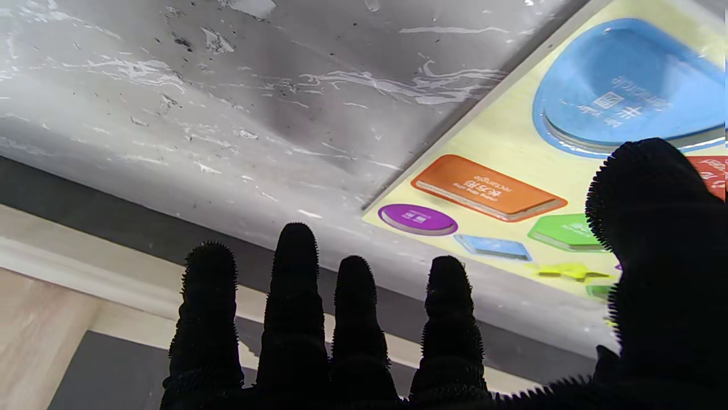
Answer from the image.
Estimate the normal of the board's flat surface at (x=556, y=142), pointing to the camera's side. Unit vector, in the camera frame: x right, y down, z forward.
(-0.24, 0.90, -0.36)
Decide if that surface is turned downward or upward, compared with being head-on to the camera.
Downward
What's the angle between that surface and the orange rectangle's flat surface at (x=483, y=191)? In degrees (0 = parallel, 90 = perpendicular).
0 degrees
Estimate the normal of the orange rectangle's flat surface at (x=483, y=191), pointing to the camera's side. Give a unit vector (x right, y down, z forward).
(-0.24, 0.90, -0.36)
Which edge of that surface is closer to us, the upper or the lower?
The upper edge
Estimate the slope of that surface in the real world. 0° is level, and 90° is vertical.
0 degrees
